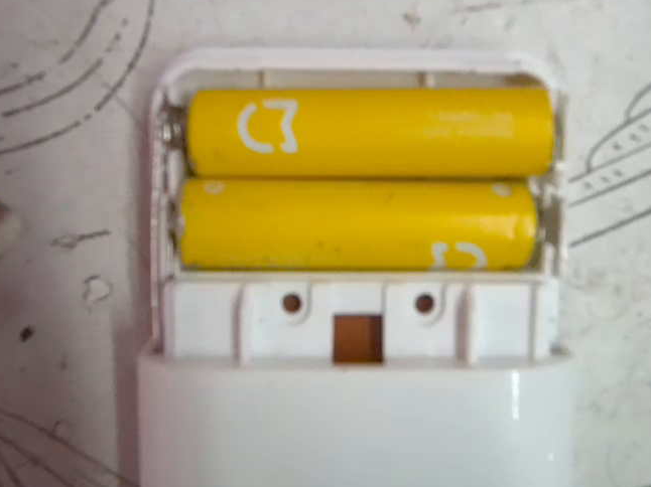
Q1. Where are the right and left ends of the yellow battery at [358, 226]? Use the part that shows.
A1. [537, 229] and [179, 223]

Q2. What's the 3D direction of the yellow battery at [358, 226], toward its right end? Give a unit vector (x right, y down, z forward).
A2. (1.00, 0.02, -0.01)

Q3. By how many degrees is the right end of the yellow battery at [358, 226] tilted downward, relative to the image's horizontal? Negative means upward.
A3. 1

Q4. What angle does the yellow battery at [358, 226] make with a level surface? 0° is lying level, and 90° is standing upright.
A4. 1°

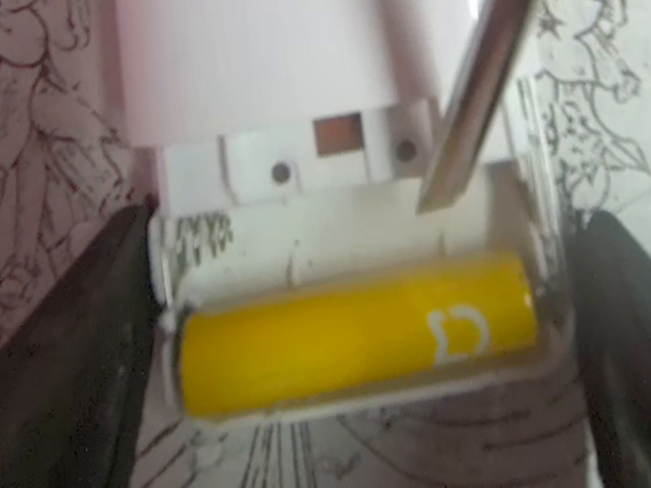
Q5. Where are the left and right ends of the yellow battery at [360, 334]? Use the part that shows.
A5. [178, 379] and [531, 290]

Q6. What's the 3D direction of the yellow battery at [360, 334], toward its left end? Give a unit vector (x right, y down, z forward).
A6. (-0.97, 0.19, 0.14)

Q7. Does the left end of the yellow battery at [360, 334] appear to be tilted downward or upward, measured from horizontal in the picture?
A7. Downward

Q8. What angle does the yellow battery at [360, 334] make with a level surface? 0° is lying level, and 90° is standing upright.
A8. 1°

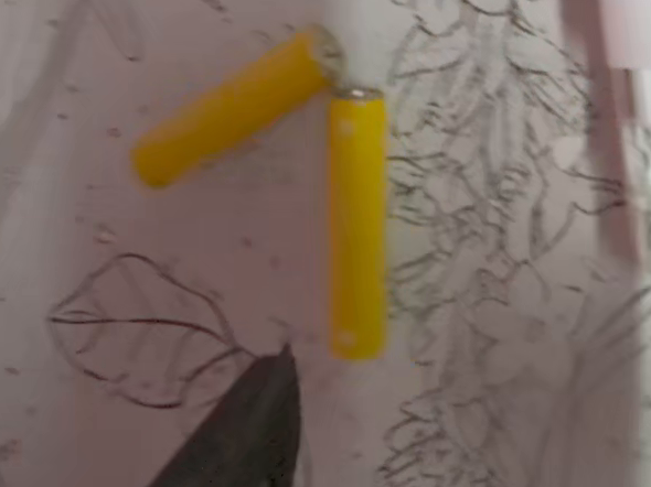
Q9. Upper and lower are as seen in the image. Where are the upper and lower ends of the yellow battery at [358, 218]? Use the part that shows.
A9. [358, 89] and [357, 359]

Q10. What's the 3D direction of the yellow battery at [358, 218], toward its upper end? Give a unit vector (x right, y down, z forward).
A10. (-0.03, -0.93, -0.35)

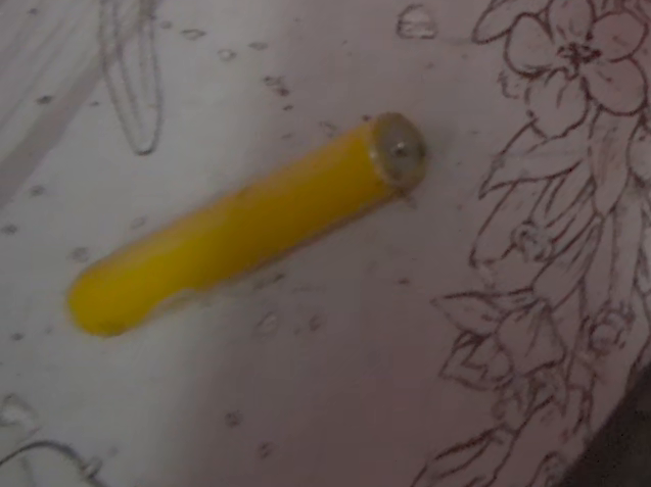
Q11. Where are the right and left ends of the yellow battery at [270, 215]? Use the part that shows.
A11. [422, 137] and [71, 317]

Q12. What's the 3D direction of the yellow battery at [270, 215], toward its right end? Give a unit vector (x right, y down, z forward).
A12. (0.69, -0.34, -0.64)

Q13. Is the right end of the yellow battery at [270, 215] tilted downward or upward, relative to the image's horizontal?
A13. Upward

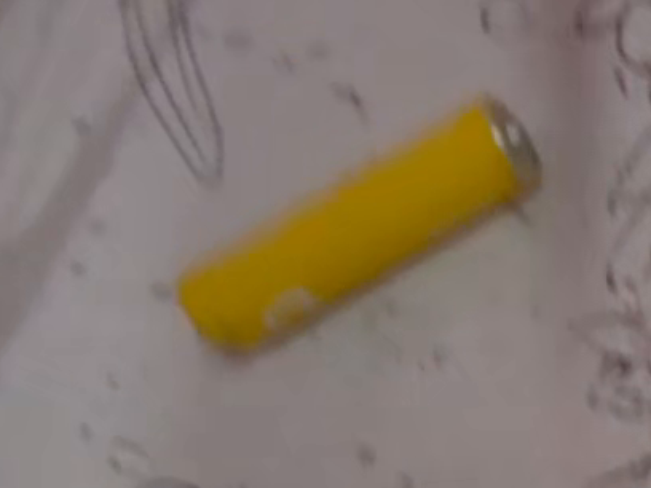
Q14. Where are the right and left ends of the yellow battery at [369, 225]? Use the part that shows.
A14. [526, 132] and [197, 328]

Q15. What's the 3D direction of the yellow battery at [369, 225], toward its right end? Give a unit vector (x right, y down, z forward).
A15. (0.75, -0.53, -0.41)

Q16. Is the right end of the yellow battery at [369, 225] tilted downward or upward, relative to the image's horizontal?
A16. Upward

